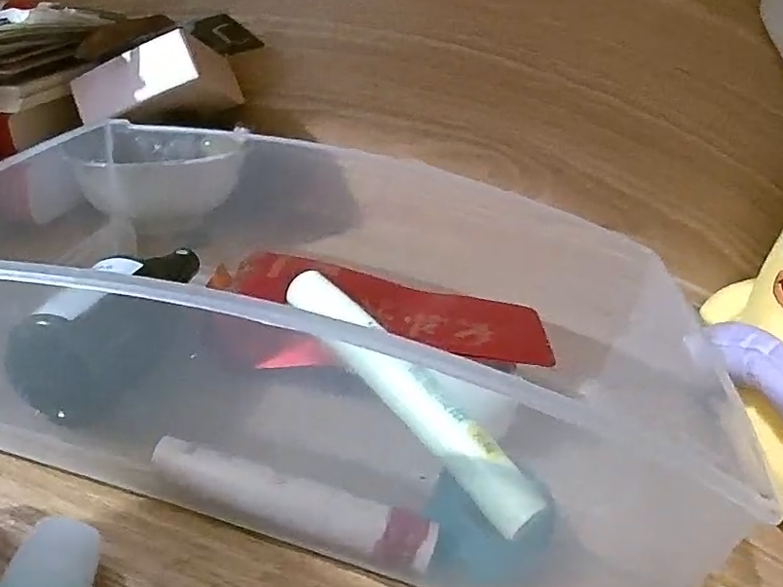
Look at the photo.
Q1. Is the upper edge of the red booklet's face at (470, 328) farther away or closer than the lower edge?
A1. Farther away

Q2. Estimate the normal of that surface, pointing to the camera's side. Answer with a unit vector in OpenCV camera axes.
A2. [0.03, -0.91, -0.40]

